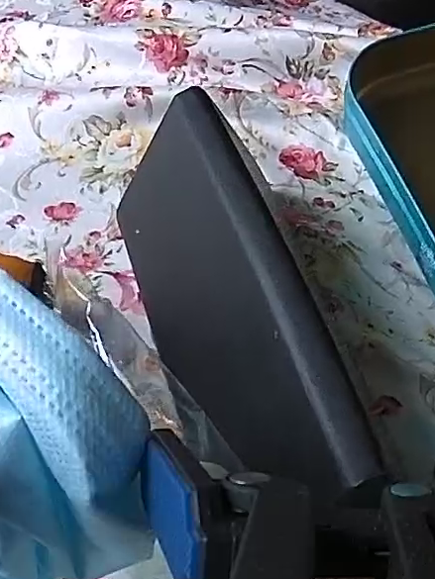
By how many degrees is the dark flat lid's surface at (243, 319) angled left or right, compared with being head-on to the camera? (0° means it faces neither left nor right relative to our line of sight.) Left by 54°.
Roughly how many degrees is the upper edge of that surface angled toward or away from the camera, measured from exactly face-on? Away by 7°.
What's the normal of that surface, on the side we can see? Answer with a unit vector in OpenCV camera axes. [-0.83, -0.09, -0.55]
